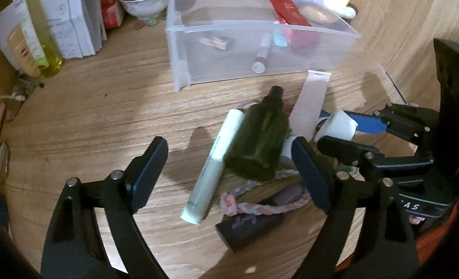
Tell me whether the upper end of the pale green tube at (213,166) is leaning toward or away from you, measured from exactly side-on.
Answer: away from me
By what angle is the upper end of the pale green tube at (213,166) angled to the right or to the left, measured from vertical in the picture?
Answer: to the right by 22°
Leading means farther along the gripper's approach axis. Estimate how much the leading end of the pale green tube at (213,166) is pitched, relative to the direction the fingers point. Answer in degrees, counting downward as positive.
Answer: -35
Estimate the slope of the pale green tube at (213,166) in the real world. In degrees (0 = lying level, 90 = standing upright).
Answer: 2°
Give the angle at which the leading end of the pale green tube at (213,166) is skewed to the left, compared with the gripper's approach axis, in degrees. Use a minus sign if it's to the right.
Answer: -22
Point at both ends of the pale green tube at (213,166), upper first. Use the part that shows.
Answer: (236,108) and (190,223)
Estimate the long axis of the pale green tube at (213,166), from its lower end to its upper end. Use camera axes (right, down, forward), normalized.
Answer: (0.32, -0.86, 0.40)
